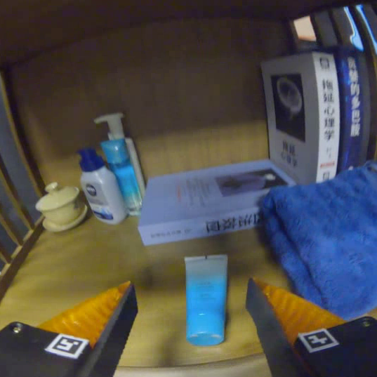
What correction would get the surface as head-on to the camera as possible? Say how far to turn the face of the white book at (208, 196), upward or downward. Turn it 58° down
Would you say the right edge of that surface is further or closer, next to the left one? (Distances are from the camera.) Closer
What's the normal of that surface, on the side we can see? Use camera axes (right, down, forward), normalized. (-0.16, -0.86, -0.48)
